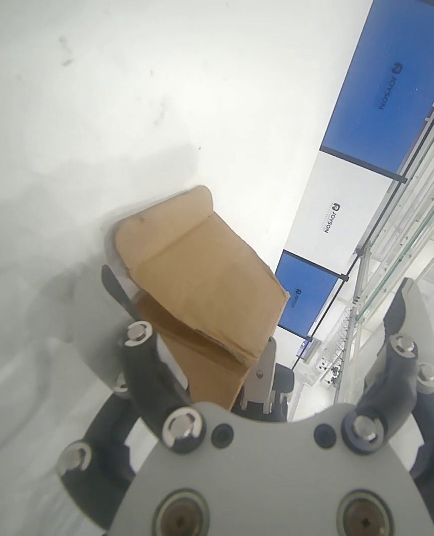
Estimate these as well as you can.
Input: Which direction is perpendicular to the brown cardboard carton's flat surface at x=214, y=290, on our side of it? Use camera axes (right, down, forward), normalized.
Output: x=0.49, y=-0.42, z=-0.76
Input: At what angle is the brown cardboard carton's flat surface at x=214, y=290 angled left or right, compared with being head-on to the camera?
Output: Right by 31 deg.
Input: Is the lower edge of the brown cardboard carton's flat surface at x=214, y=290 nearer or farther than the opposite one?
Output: Nearer.
